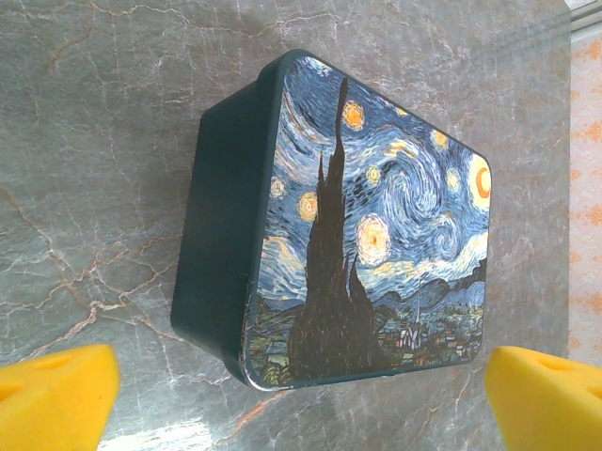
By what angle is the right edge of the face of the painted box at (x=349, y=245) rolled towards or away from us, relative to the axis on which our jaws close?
away from us by 40 degrees
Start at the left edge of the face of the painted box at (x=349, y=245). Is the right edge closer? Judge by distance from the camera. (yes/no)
no
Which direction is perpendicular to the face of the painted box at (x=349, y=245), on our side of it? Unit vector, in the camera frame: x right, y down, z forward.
(0.63, -0.02, -0.78)
